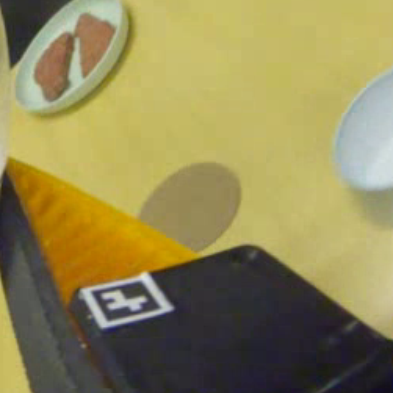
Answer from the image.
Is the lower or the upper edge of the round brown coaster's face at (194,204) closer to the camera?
the lower edge
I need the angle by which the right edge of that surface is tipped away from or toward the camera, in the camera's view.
toward the camera by 35 deg
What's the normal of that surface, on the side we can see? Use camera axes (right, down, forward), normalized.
[-0.54, -0.39, -0.75]
